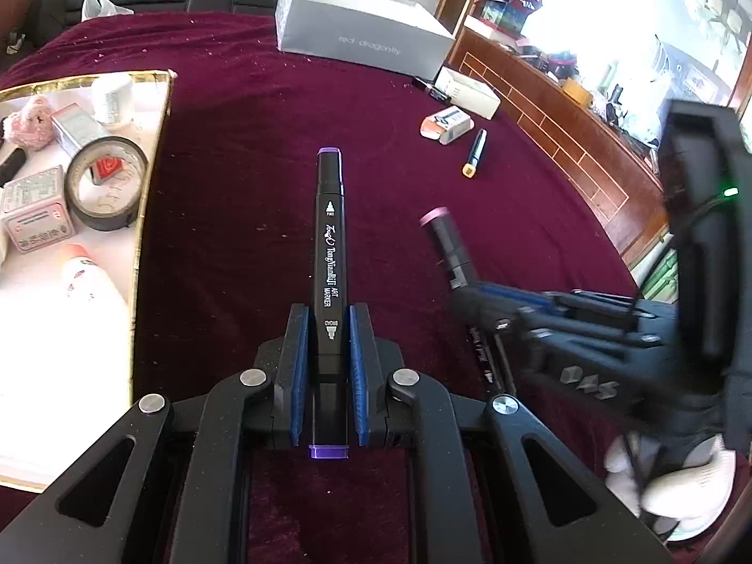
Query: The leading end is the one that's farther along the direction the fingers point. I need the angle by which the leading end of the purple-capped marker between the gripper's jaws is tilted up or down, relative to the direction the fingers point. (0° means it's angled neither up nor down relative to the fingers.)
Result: Up by 38 degrees.
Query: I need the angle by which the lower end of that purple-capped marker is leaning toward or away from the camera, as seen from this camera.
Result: Toward the camera by 31 degrees.
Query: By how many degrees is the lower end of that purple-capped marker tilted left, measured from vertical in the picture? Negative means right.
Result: 0
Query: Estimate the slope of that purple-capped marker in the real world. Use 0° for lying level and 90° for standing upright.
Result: 6 degrees.
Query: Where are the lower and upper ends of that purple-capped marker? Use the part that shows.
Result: (331, 458) and (328, 147)
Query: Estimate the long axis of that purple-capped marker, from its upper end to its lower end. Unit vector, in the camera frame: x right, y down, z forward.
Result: x=0.08, y=0.88, z=-0.46
